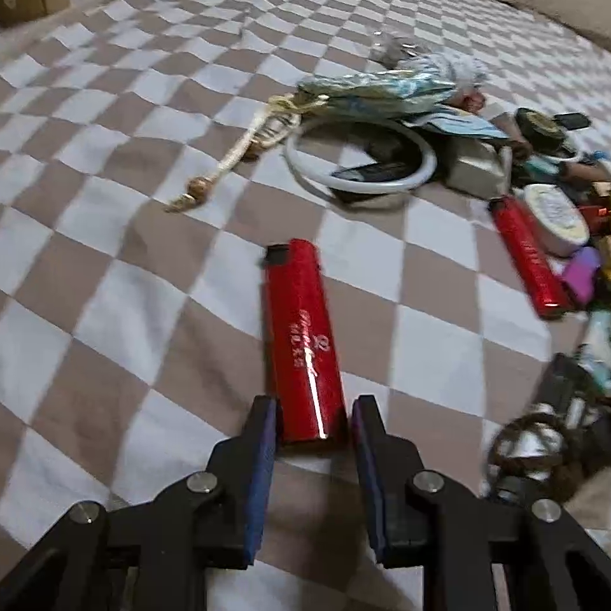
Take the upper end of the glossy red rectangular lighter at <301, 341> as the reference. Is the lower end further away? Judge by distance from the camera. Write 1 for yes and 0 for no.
0

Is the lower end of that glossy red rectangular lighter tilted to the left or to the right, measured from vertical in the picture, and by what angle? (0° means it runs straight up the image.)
8° to the right.

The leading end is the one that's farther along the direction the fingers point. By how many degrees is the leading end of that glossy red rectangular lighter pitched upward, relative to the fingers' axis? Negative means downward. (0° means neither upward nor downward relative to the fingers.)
39

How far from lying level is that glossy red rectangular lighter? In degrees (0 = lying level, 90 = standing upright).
5°.

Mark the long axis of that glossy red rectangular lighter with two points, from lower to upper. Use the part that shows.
<315, 442> and <287, 240>

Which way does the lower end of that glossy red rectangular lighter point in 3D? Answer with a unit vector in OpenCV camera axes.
[0.12, 0.80, -0.58]

